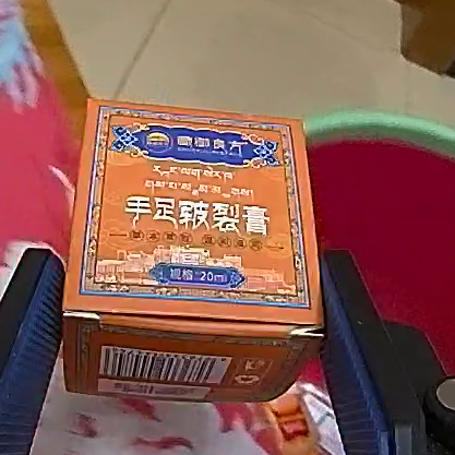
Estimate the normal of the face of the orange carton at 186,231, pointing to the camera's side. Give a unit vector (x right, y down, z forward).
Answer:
x=0.17, y=-0.50, z=-0.85
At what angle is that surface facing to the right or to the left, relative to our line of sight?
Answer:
To the right by 8 degrees.
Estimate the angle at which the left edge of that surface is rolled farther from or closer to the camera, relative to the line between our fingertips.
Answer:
Closer to the camera by 7 degrees.
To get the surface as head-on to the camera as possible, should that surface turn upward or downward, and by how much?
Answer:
Turn it downward by 30 degrees.
